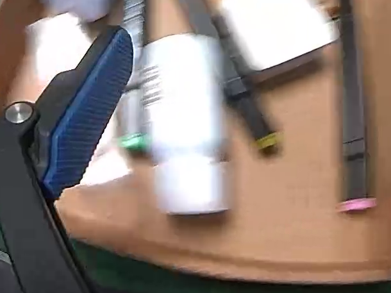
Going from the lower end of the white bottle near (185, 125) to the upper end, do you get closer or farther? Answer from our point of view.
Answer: Farther
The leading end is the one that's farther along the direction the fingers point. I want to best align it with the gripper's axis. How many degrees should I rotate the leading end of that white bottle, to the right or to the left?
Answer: Turn it 9 deg right
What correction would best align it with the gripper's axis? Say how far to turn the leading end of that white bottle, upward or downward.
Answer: Turn it 33 deg down
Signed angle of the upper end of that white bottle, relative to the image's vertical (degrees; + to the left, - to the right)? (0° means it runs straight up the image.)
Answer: 3
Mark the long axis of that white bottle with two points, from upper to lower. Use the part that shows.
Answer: (181, 34) and (192, 214)
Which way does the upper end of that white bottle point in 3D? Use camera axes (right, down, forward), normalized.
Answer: [-0.05, -0.98, 0.17]
